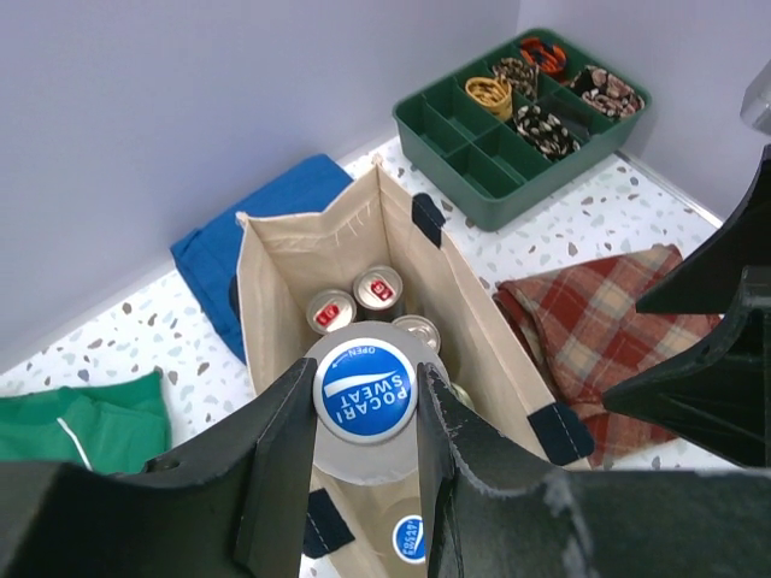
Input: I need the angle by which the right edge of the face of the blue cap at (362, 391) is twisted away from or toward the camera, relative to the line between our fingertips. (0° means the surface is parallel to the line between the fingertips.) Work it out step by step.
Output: Normal (right, down, forward): x=0.03, y=-0.12, z=-0.99
Line between the fingertips: x=1.00, y=0.00, z=0.00
Result: away from the camera by 2 degrees
